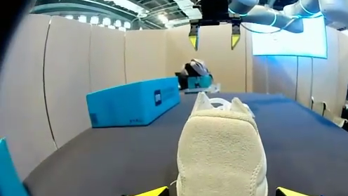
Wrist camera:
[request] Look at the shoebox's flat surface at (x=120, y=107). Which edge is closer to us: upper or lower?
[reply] The upper edge.
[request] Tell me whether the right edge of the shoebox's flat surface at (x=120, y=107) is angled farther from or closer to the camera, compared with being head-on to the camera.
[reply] Closer.
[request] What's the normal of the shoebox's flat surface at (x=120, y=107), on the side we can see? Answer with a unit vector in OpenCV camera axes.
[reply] x=-0.32, y=0.19, z=-0.93
